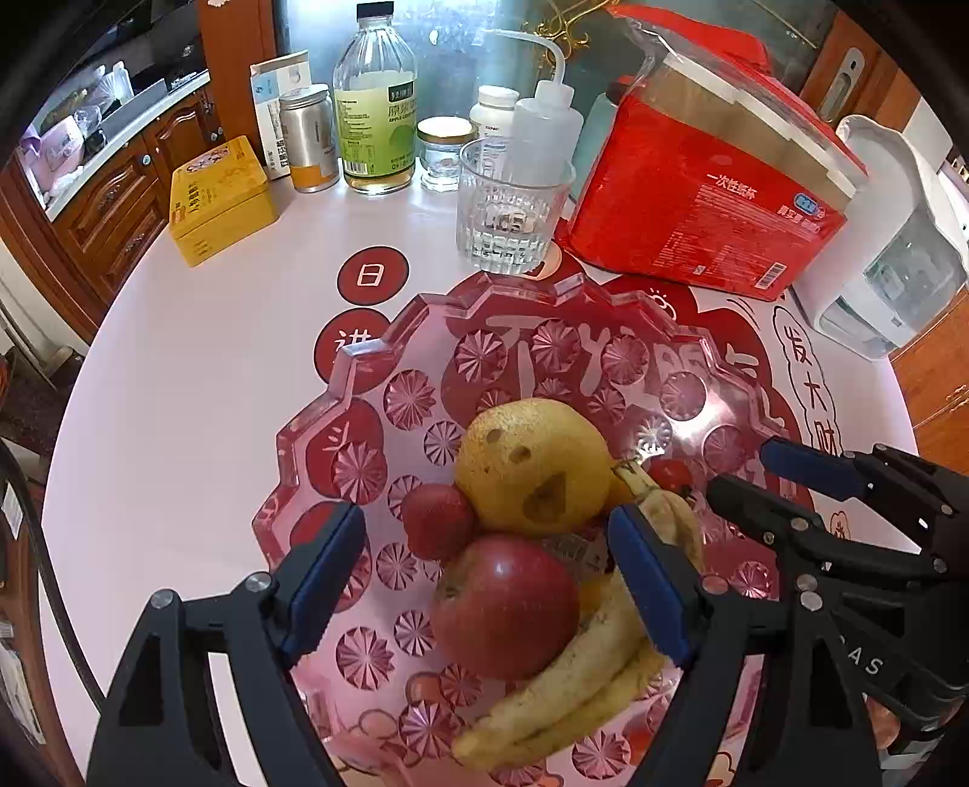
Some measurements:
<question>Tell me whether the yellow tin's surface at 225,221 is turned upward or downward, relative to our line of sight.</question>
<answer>down</answer>
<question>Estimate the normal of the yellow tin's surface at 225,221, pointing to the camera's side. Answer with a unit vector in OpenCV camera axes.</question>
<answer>[0.58, 0.71, -0.40]</answer>
